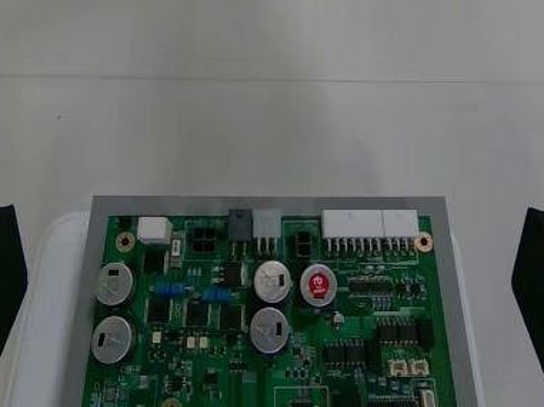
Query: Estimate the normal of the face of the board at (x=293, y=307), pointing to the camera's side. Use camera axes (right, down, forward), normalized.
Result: [0.01, -0.08, -1.00]
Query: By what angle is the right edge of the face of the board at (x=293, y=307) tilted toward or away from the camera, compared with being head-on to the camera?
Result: 3° away
